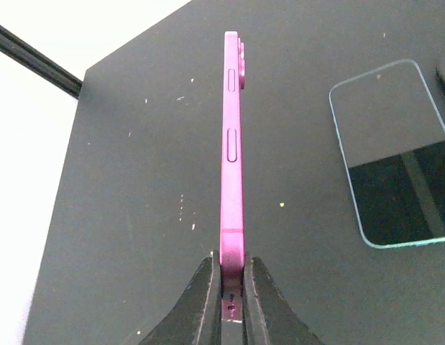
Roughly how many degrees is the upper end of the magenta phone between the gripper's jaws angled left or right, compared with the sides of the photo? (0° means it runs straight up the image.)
0 degrees

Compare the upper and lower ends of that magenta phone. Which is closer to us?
Lower

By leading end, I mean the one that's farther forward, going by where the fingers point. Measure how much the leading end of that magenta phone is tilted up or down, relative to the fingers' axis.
32 degrees up

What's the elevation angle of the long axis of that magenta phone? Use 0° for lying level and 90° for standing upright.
7 degrees

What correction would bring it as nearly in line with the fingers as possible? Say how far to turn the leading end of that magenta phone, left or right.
Turn it 1 degree right

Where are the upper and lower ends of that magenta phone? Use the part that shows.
(232, 31) and (232, 321)

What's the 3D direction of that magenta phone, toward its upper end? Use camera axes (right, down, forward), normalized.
x=0.02, y=-0.84, z=0.55

